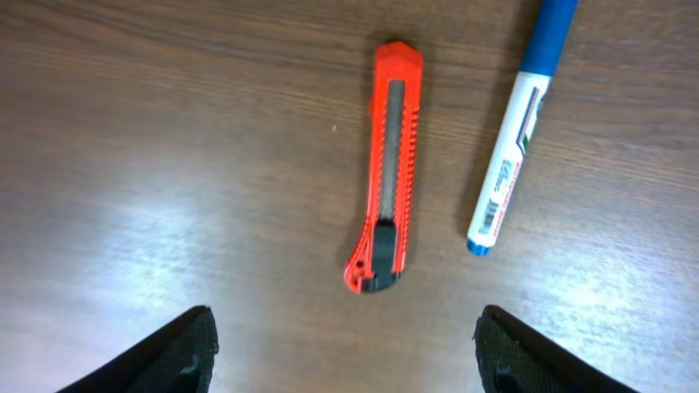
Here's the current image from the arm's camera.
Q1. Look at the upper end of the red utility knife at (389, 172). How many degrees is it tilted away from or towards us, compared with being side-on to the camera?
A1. towards us by 18 degrees

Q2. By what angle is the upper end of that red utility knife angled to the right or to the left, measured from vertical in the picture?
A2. to the right by 5 degrees

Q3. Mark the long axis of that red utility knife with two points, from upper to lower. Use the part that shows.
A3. (401, 42) and (378, 296)

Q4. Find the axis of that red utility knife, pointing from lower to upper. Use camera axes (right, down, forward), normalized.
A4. (0.05, -0.94, -0.34)

